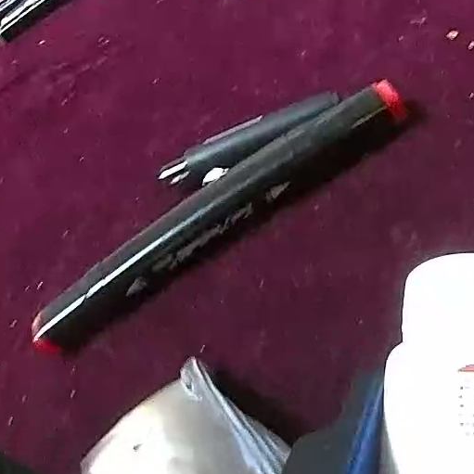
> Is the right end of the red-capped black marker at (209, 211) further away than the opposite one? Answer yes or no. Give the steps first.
Ends: right (395, 88); left (37, 348)
Axis, left to right (right, down, forward): [0.81, -0.56, -0.17]
Result: No
